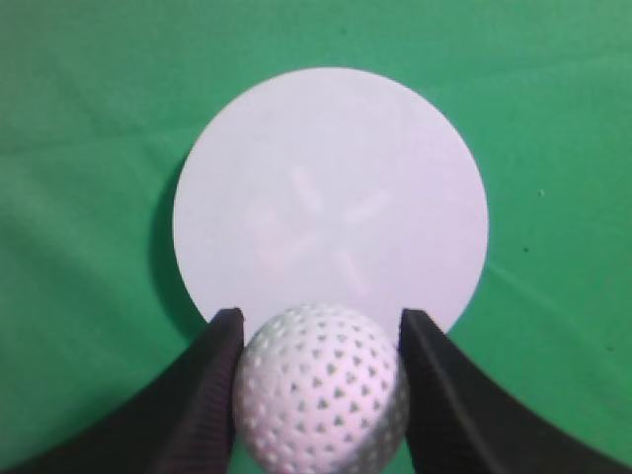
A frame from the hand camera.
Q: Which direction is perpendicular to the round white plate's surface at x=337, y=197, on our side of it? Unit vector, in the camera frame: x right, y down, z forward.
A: [-0.09, 0.13, -0.99]
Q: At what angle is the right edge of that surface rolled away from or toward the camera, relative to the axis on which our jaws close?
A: 5° toward the camera
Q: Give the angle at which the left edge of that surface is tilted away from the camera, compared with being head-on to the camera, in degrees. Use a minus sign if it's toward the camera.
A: 3
